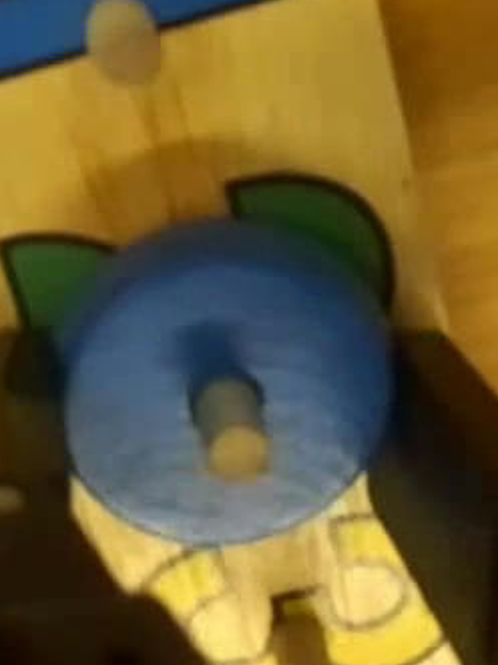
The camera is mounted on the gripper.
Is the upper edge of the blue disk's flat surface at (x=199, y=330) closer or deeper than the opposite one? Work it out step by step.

Normal (right, down, forward): (0.13, 0.31, -0.94)
Result: Closer

